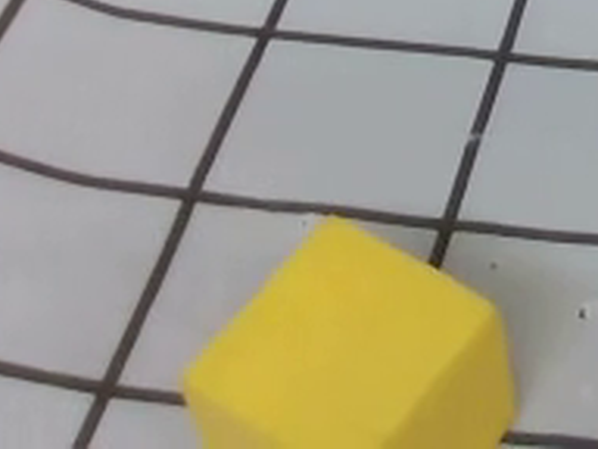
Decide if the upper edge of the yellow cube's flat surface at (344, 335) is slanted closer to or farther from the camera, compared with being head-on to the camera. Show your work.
Normal (right, down, forward): (-0.19, -0.57, -0.80)
Result: farther
